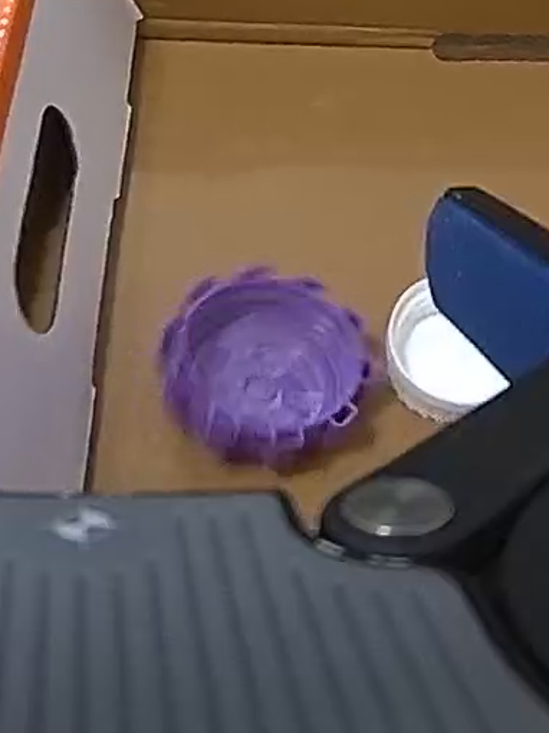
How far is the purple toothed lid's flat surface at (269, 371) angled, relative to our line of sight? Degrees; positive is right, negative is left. 1
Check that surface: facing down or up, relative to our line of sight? Up
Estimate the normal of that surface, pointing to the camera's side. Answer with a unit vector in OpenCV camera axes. [0.01, -0.45, -0.89]
